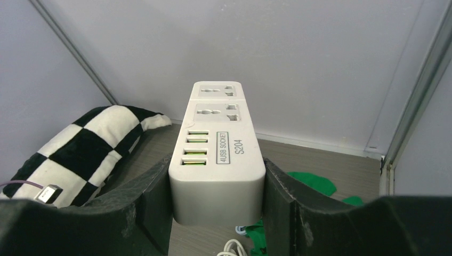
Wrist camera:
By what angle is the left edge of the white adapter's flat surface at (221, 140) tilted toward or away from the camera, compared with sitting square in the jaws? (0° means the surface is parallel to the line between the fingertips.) 0°
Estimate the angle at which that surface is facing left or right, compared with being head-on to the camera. Left by 1°
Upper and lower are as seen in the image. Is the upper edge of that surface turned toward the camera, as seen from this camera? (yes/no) No
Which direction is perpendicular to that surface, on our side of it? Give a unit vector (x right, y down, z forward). [0.00, -0.87, -0.49]
